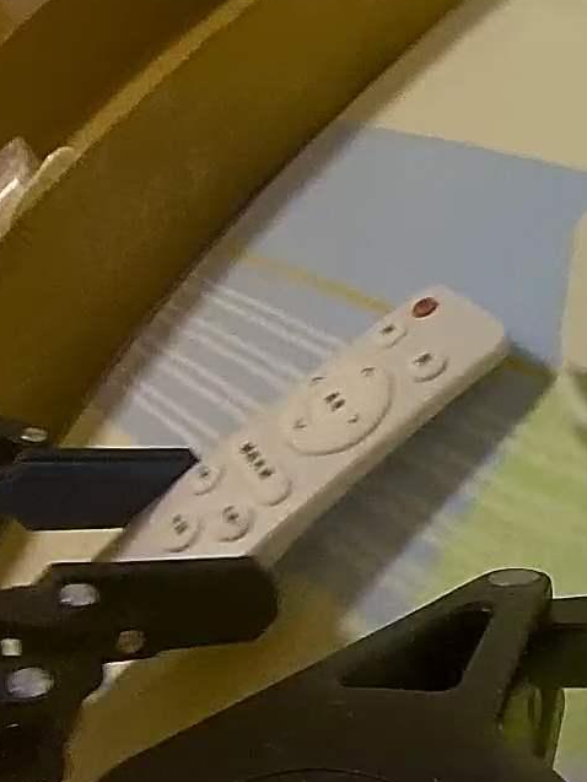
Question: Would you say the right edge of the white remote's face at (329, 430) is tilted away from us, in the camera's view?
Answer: No.

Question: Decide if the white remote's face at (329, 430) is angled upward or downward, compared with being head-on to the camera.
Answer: Upward.

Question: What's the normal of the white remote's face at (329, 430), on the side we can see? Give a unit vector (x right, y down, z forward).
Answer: [-0.38, -0.70, -0.61]

